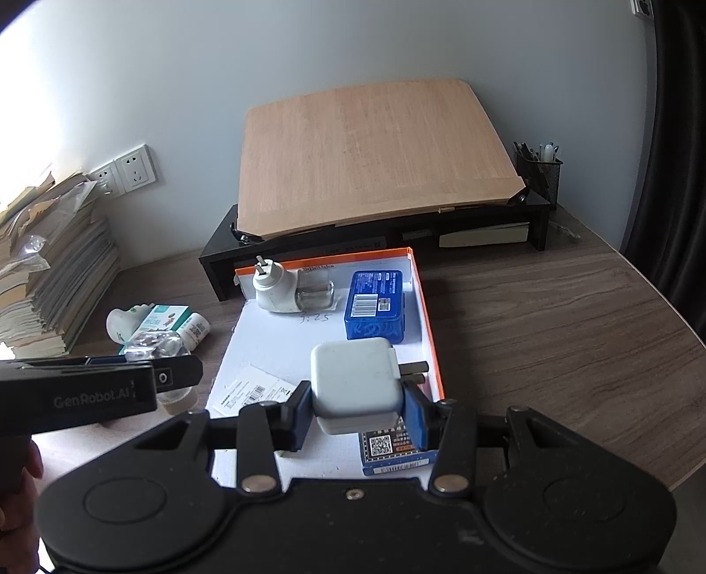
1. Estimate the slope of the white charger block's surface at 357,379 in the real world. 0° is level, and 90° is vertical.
10 deg
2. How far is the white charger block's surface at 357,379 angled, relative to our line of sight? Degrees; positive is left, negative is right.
0
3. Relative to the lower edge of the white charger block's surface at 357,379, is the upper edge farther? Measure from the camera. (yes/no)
yes
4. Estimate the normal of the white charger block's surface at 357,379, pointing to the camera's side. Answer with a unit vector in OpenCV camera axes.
x=-0.02, y=-0.73, z=-0.68
